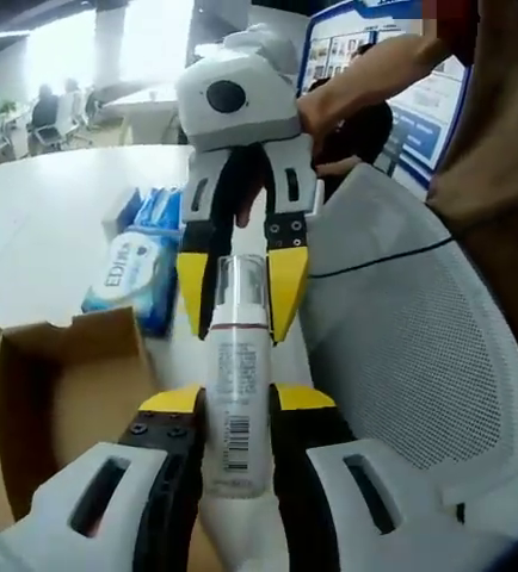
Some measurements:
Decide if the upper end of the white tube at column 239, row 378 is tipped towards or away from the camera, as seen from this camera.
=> away from the camera
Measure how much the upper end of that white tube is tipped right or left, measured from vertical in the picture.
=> 0 degrees
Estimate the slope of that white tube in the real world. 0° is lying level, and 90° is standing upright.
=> 12 degrees
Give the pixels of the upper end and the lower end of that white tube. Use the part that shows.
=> column 239, row 255 and column 239, row 497
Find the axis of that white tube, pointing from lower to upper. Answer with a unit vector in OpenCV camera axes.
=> (-0.05, -0.86, 0.50)
